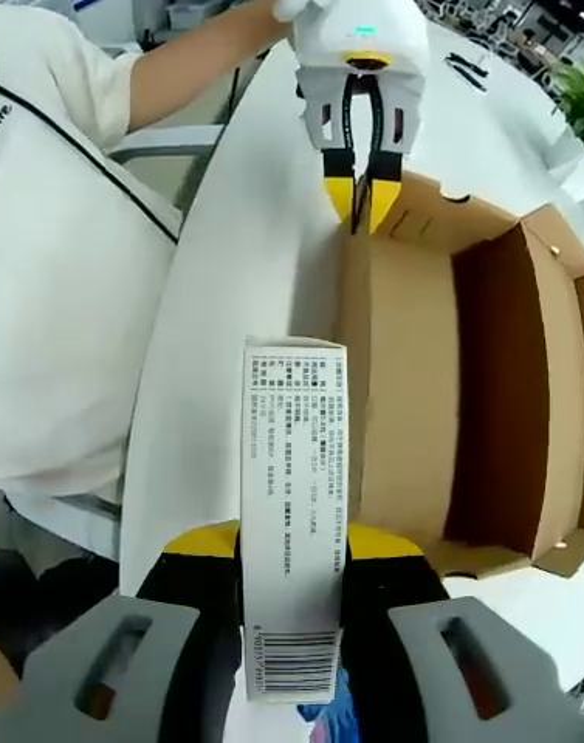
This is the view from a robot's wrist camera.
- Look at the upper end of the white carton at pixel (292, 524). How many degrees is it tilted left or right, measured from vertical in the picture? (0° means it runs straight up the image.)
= 2° right
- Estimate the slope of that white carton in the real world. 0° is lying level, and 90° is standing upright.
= 0°
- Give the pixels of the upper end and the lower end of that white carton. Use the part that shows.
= (297, 339) and (284, 702)
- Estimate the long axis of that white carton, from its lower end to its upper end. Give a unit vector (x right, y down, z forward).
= (0.02, -0.98, 0.21)
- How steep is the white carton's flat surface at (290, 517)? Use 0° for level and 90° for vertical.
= 3°
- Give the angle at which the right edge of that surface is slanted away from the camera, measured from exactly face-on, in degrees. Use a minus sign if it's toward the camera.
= 6
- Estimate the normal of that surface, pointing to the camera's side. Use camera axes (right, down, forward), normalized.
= (0.10, -0.21, -0.97)
